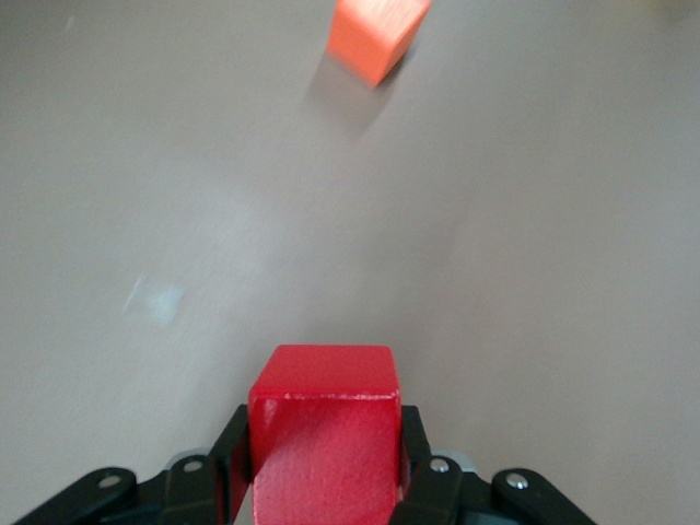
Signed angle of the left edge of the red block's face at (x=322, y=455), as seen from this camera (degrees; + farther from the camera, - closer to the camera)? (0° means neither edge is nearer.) 4
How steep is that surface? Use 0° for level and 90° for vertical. 16°
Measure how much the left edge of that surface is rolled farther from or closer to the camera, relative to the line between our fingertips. 0°
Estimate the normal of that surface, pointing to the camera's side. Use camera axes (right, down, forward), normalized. x=-0.01, y=0.03, z=-1.00
